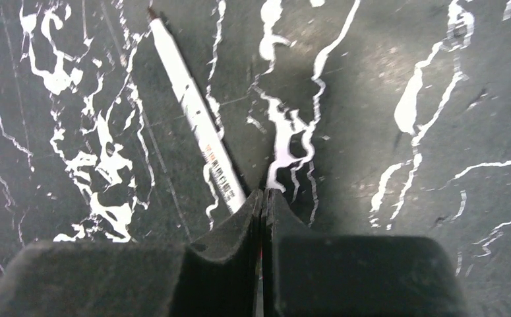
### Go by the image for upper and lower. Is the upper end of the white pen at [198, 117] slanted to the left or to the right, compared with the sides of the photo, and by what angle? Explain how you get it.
Ends: upper [149, 8]; lower [241, 209]
Result: 25° left

